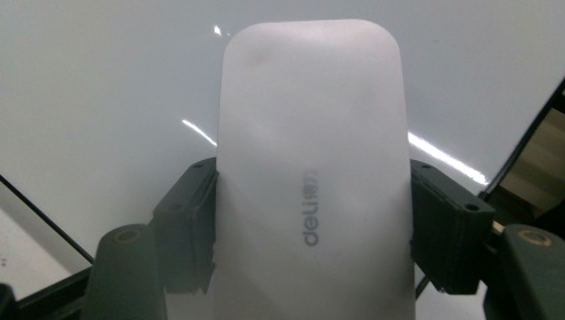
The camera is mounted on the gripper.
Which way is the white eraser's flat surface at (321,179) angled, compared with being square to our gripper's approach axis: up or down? up
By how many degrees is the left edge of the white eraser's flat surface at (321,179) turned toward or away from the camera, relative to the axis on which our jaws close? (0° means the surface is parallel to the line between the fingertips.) away by 4 deg
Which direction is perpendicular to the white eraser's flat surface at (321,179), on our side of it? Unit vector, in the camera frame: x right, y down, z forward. (-0.06, -0.19, -0.98)
